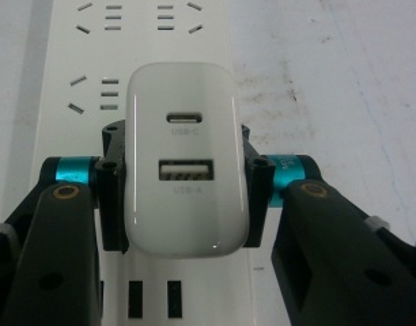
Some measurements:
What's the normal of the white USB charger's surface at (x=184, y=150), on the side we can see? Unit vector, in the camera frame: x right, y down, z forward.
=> x=0.17, y=-0.25, z=-0.95
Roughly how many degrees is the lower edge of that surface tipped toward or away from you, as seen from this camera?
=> Toward by 17 degrees.
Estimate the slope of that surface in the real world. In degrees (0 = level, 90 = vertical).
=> 3 degrees.
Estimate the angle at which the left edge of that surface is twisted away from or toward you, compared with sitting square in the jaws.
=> Away by 2 degrees.
